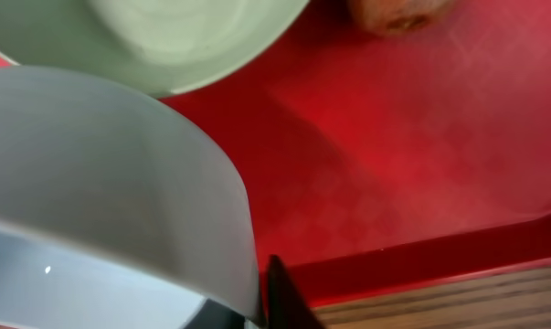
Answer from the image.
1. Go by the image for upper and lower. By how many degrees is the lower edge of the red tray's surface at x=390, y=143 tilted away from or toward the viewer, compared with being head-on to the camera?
Away from the viewer by 11 deg
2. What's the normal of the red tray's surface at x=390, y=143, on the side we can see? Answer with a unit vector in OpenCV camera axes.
x=0.05, y=0.24, z=-0.97
